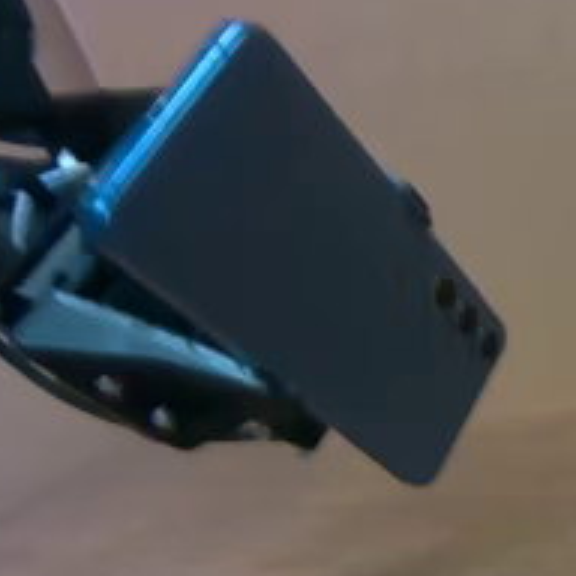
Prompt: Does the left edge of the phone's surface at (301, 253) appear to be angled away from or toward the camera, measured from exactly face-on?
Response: Toward

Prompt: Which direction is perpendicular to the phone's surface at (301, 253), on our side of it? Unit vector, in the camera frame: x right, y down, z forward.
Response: (0.66, 0.12, -0.74)

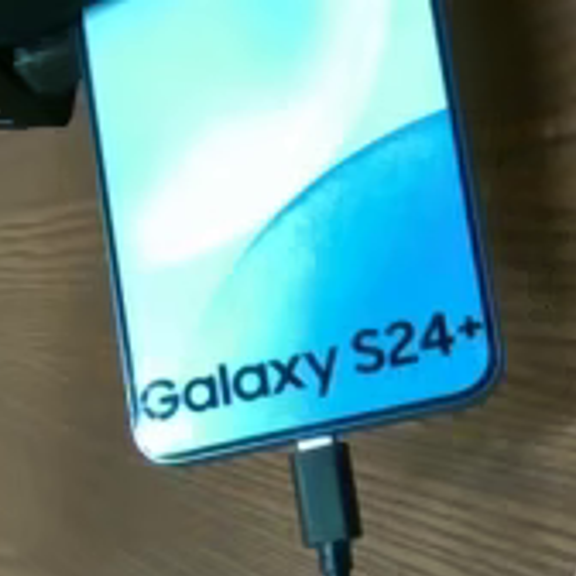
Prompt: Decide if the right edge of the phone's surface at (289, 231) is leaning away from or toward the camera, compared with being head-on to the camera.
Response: Toward

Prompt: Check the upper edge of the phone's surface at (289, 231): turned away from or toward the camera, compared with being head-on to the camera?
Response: Away

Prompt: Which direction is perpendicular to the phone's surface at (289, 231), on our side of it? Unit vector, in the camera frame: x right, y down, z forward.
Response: (-0.22, -0.27, -0.94)

